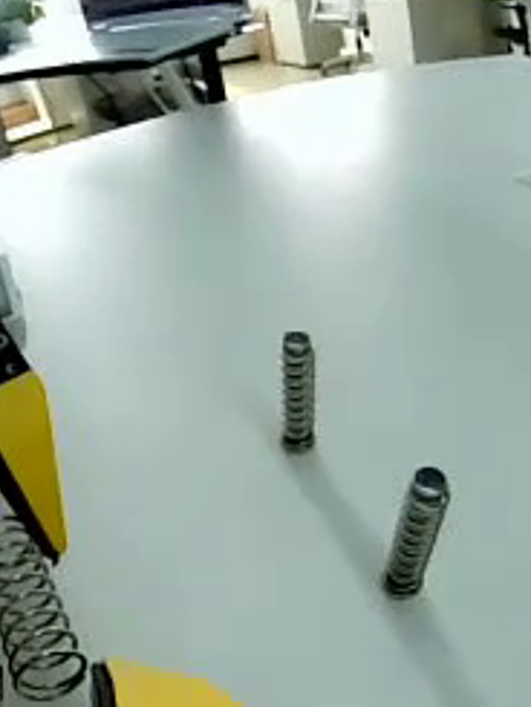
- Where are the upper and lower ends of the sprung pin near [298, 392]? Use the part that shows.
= [296, 332] and [299, 451]
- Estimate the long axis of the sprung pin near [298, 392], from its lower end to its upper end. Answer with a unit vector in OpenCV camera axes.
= [-0.06, -0.79, -0.60]
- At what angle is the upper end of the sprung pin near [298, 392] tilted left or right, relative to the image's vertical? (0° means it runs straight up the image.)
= Left by 1 deg
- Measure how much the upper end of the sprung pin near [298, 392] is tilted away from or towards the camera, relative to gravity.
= Towards by 1 deg
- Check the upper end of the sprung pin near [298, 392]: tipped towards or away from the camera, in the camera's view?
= Towards
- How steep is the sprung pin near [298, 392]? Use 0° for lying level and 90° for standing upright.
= 89 deg
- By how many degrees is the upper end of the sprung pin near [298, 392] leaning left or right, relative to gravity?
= 0 deg
